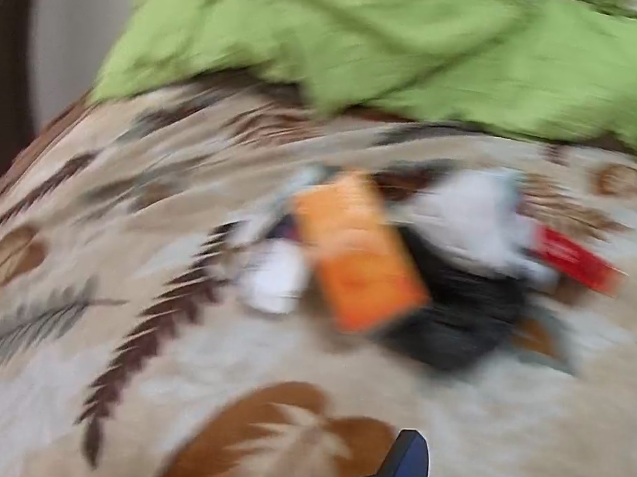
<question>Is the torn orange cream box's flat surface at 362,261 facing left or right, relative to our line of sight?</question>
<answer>Left.</answer>
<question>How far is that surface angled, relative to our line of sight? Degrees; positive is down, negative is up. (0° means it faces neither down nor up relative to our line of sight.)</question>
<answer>-20</answer>
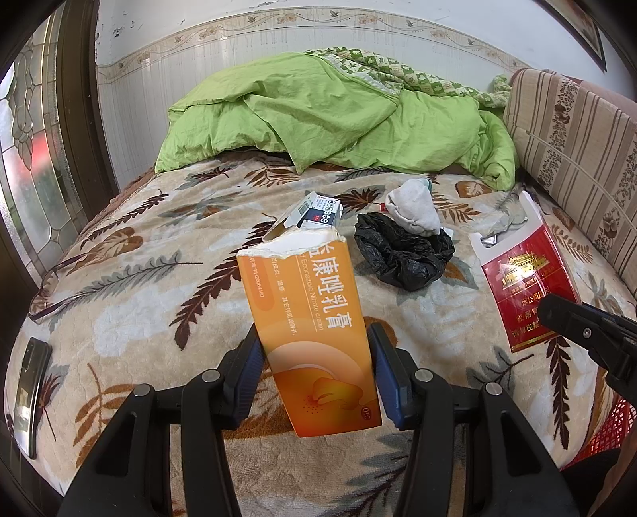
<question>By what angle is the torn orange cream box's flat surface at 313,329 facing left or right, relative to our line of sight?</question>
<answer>Left by 9°.</answer>
